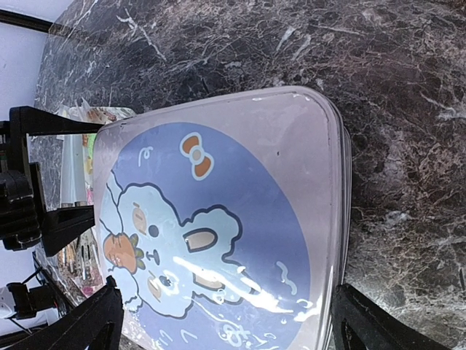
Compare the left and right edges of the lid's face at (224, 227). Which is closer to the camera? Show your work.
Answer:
Normal (right, down, forward): [-0.49, 0.01, -0.87]
Result: The right edge
